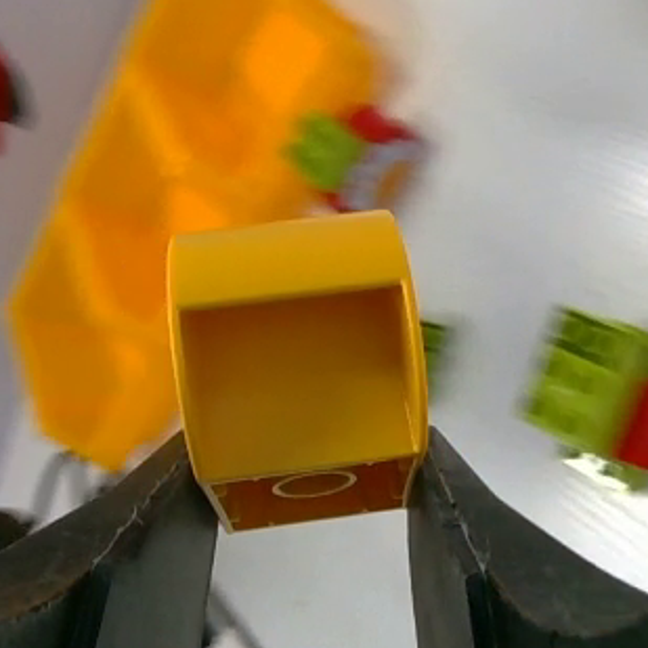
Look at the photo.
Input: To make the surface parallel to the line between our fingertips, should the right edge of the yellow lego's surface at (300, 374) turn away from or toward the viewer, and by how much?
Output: Turn it toward the viewer by 4°
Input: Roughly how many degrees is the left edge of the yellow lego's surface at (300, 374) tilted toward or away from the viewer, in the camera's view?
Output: 0°
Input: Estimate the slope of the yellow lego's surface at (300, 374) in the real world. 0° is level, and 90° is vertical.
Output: 52°
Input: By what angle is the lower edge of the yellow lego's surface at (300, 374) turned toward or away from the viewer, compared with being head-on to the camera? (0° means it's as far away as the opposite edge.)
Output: Away from the viewer by 5°
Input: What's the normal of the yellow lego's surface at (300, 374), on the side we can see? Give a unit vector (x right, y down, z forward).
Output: (0.03, 0.03, -1.00)
